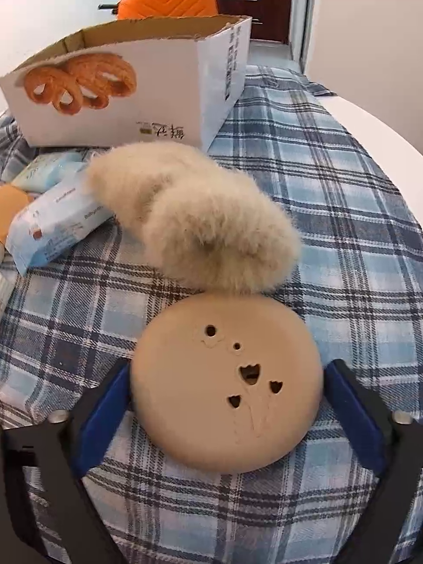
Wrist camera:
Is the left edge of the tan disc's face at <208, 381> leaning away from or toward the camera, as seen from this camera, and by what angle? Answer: 5 degrees away
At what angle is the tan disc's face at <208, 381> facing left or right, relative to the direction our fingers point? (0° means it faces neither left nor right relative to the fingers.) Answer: 1 degree left
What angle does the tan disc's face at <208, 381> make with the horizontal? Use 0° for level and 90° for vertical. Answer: 2 degrees
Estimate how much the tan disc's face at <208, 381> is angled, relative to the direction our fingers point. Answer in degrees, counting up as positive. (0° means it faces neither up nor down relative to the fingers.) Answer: 43
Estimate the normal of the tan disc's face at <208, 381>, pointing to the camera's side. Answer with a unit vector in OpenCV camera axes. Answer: [-0.06, -0.49, -0.87]
